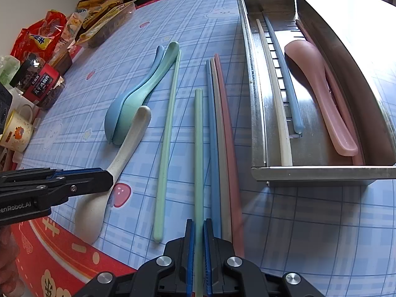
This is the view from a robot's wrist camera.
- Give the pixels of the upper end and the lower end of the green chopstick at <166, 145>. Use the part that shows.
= <180, 49> and <157, 241>
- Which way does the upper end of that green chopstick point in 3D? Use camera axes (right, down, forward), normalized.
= x=0.03, y=-0.89, z=0.46
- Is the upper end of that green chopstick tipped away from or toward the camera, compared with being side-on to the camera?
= away
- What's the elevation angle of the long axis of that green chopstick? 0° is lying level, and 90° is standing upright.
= 0 degrees
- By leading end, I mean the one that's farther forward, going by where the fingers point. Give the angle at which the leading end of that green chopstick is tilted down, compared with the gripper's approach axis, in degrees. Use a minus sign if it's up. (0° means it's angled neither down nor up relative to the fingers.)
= -56
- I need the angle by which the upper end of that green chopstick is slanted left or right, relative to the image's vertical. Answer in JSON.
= {"direction": "right", "degrees": 7}
